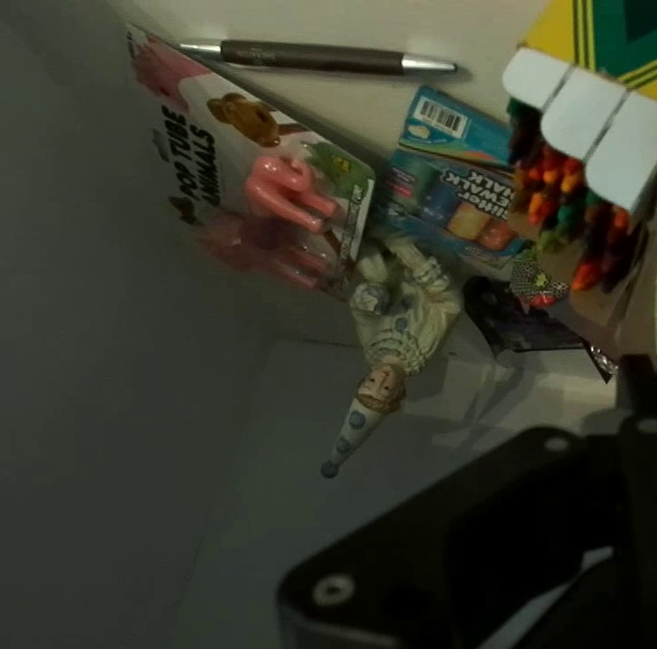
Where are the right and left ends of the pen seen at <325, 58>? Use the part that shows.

<456, 68> and <178, 47>

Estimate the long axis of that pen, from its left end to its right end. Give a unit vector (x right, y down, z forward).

x=0.91, y=0.11, z=-0.39

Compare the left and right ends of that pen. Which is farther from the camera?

left

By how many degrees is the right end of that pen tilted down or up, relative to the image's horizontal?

4° down

